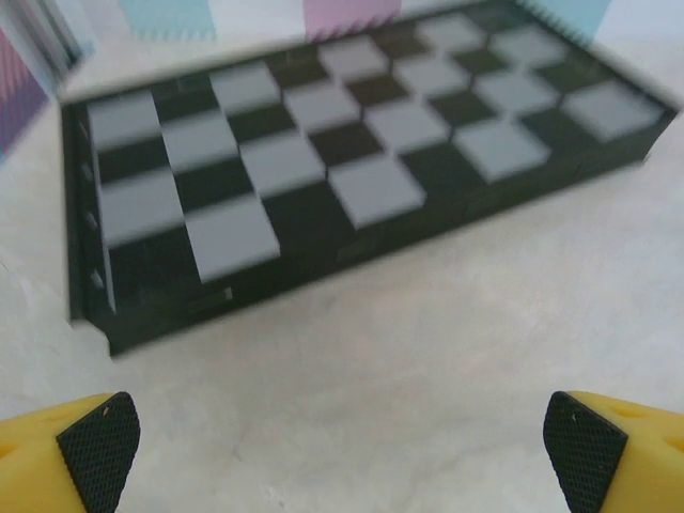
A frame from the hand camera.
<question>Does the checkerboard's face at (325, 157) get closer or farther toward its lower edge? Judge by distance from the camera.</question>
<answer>closer</answer>
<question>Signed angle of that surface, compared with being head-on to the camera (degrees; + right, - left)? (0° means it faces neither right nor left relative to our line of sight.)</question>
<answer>-4</answer>
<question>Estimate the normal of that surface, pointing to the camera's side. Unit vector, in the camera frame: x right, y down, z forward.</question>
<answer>x=-0.02, y=-0.57, z=-0.82</answer>
